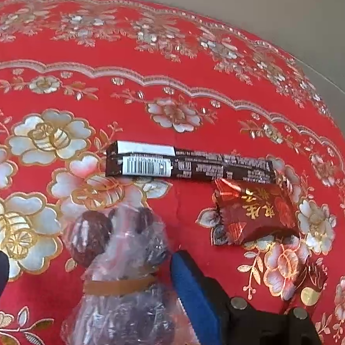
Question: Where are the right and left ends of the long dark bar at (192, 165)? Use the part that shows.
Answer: (276, 174) and (105, 158)

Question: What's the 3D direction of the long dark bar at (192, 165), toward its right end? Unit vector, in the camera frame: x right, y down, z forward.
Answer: (0.94, 0.07, 0.34)

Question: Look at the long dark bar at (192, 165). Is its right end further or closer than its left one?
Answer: Further

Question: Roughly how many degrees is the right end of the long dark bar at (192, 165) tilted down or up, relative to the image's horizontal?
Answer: Down by 5 deg

